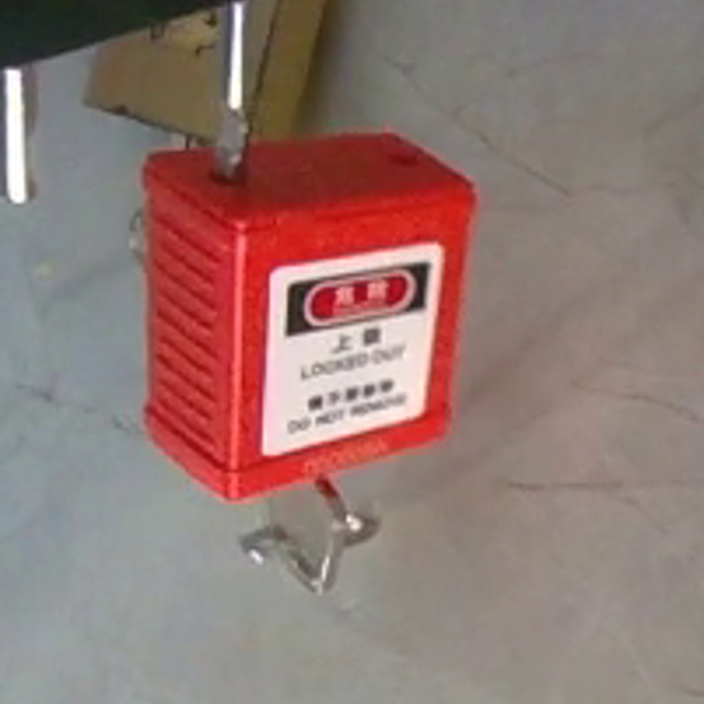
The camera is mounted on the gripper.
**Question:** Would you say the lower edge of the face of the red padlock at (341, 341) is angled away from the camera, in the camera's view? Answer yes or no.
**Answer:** Yes

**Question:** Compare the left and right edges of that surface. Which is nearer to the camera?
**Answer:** The left edge

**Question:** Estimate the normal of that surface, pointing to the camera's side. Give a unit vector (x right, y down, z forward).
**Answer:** (0.57, 0.44, -0.69)

